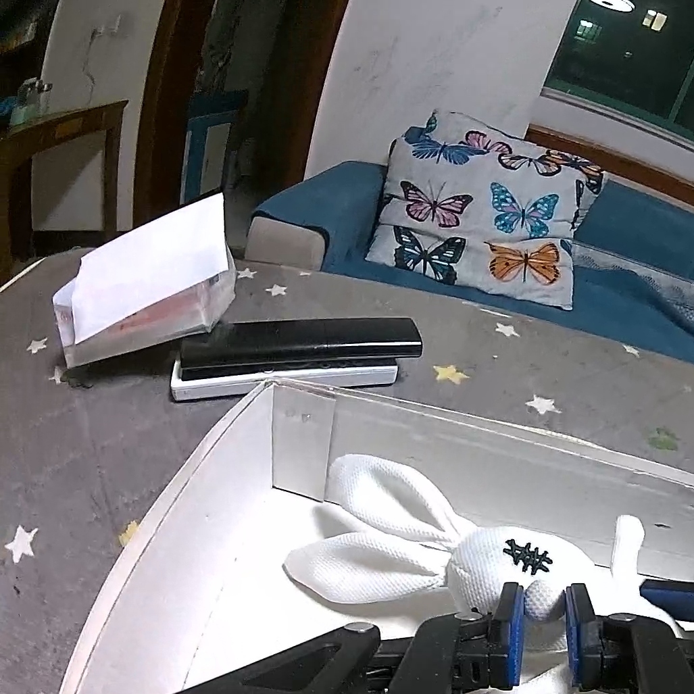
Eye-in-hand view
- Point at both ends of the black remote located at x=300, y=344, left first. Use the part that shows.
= x=179, y=358 and x=422, y=337
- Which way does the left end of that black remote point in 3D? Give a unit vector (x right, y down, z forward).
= (-0.98, 0.05, -0.18)
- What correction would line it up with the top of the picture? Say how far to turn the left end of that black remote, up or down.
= turn it 5° up
